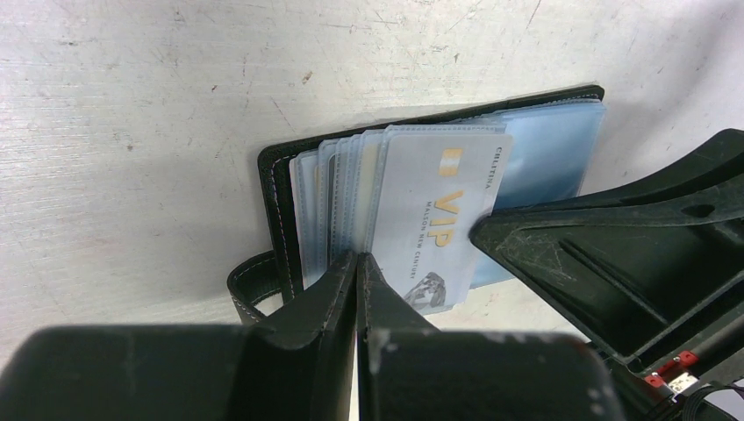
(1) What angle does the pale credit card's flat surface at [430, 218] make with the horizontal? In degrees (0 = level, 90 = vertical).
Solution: 6°
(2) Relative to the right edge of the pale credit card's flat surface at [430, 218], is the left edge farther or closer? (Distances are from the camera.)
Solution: Closer
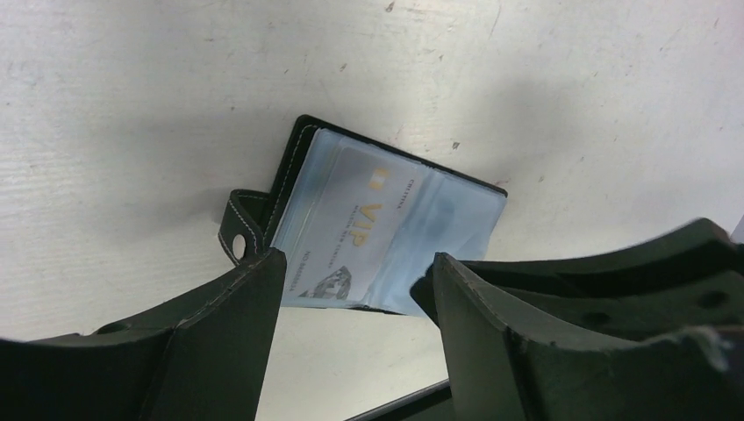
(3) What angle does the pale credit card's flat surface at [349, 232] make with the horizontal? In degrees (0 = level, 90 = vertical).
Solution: 2°
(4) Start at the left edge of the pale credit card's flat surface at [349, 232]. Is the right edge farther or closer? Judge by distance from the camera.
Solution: Farther
